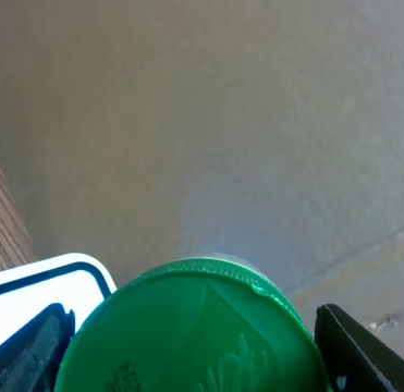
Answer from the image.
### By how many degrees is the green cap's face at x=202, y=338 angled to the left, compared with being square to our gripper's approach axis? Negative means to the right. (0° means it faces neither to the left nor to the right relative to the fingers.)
0

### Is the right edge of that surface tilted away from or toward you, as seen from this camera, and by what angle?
0°

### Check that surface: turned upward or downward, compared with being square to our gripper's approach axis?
Upward

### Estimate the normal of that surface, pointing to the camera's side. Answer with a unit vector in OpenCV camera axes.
[0.00, -0.14, -0.99]

